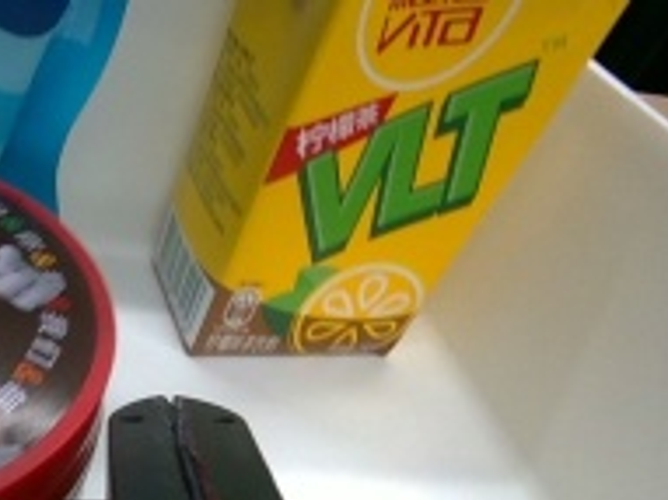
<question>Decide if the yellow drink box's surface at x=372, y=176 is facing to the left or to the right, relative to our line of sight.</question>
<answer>right</answer>
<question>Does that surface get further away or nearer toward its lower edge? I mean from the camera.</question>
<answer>further away</answer>
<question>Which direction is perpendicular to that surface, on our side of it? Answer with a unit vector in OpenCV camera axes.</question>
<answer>(0.40, 0.59, -0.70)</answer>
